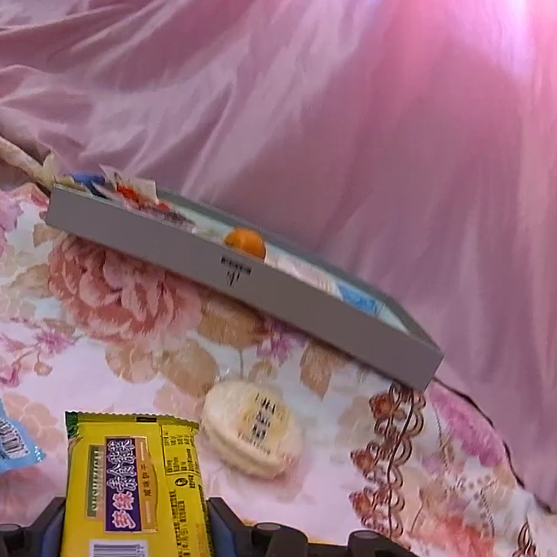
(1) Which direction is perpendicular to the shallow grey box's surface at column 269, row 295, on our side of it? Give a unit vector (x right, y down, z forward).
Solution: x=-0.05, y=0.20, z=-0.98
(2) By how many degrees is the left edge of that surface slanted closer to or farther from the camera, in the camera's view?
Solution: 4° farther from the camera.
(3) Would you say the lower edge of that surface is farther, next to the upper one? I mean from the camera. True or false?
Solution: True.
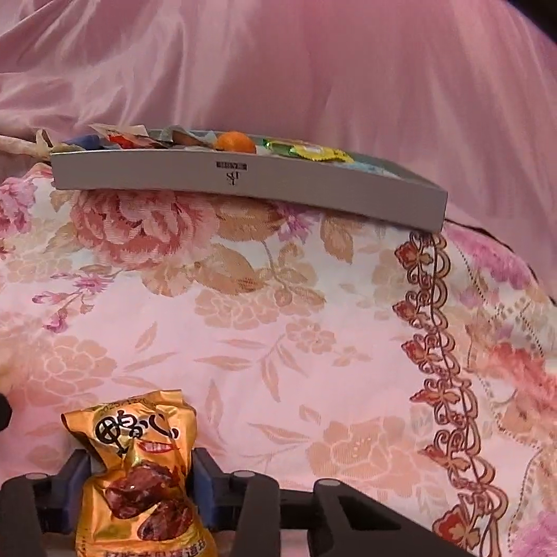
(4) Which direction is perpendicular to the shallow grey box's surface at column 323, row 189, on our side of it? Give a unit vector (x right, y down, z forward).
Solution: x=-0.03, y=0.44, z=-0.90
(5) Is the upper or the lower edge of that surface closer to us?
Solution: The upper edge.
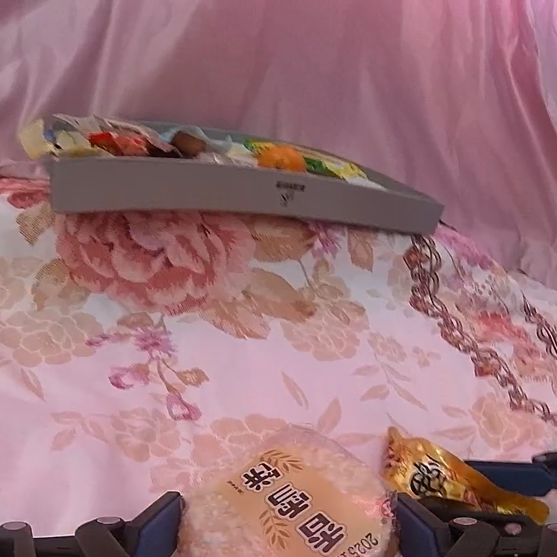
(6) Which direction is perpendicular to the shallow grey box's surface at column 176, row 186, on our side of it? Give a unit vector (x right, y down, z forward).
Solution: x=0.42, y=0.50, z=-0.76
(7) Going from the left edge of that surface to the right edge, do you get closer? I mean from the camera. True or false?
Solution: False.
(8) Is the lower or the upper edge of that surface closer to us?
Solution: The upper edge.
